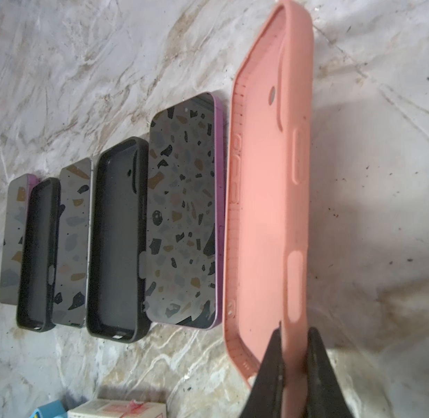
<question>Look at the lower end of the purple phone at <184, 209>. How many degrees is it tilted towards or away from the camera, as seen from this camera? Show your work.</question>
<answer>Ends: lower <177, 334>; upper <190, 88>
Axis, upper to lower (right, down, forward): x=-0.04, y=1.00, z=-0.08
Result: 5° towards.</answer>
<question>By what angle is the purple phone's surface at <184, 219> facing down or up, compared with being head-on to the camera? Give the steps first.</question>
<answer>Normal (right, down, forward): x=-0.71, y=-0.08, z=-0.70
Result: 5° up.</answer>
